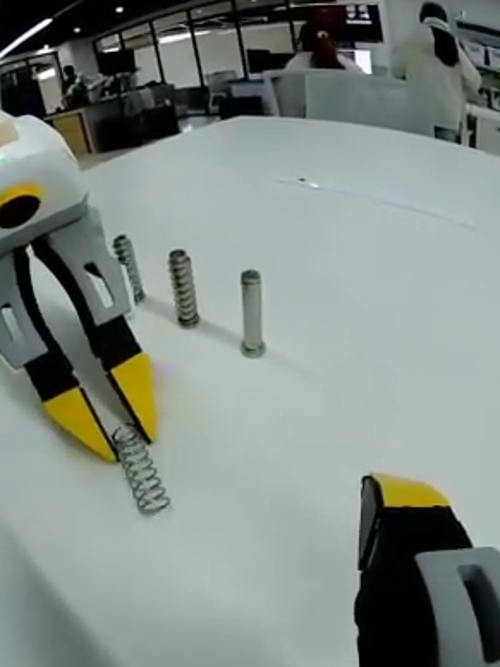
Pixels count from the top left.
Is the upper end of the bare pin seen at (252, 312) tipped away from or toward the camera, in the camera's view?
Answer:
Toward
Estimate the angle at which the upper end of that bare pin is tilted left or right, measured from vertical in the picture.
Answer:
0°
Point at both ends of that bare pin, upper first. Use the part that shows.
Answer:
(251, 268) and (251, 356)
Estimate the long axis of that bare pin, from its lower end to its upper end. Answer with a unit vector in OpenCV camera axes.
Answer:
x=0.00, y=-0.74, z=-0.67
